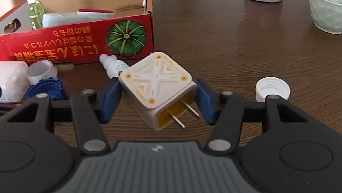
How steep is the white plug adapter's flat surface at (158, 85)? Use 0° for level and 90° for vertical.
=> 14°.
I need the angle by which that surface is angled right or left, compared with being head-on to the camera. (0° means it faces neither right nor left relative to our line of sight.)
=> 4° left.
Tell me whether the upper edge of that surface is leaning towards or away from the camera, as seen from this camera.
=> Away.
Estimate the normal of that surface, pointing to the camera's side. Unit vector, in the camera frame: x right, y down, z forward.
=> x=-0.01, y=-0.53, z=-0.85
